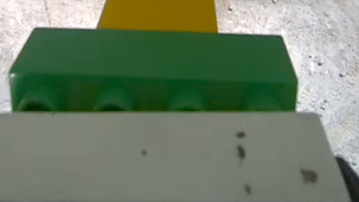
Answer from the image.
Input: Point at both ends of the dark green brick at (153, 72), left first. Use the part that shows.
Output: (10, 71) and (296, 72)
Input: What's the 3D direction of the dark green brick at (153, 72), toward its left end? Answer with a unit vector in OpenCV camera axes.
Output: [-1.00, 0.01, -0.06]
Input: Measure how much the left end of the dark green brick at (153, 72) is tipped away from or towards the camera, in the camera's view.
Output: 0 deg
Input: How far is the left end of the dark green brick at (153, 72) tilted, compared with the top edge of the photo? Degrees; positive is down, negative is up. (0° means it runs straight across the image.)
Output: 0
